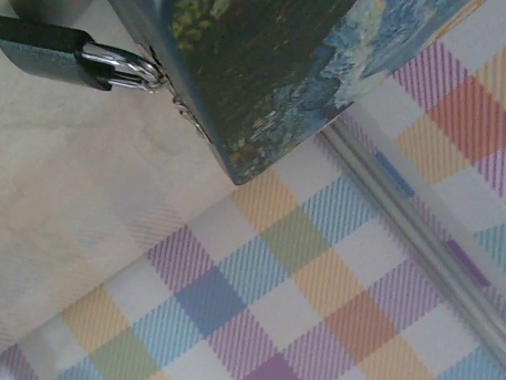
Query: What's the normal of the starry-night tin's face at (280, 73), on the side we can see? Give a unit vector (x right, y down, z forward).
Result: [0.60, 0.79, -0.13]
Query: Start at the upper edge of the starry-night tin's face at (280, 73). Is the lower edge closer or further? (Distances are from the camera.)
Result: Further.
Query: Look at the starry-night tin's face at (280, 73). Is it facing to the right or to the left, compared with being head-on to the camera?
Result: To the right.
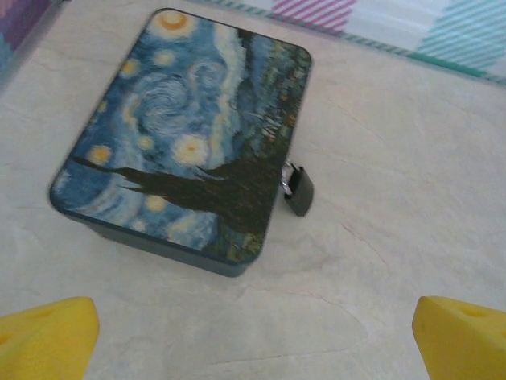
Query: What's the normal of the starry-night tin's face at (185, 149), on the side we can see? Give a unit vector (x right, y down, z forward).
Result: [0.10, -0.37, -0.92]
